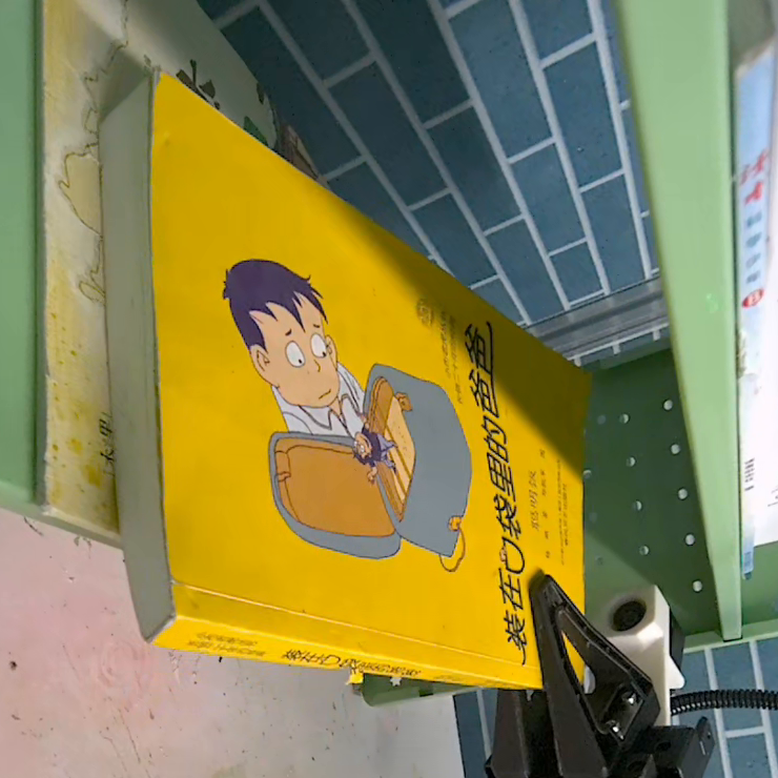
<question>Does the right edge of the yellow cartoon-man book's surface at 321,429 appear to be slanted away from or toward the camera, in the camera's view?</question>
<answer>Away.</answer>
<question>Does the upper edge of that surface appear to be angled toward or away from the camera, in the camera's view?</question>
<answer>Away.</answer>
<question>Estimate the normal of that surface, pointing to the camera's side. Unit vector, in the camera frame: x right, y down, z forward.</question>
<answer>(0.69, -0.42, -0.59)</answer>
